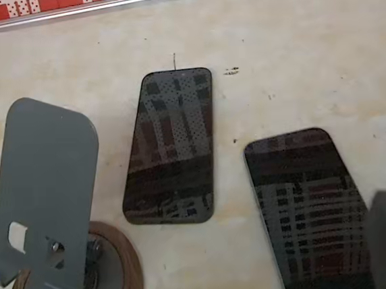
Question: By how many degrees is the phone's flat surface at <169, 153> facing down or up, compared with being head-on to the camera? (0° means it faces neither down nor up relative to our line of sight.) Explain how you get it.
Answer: Normal (right, down, forward): x=-0.14, y=-0.61, z=-0.78
Result: 38 deg up

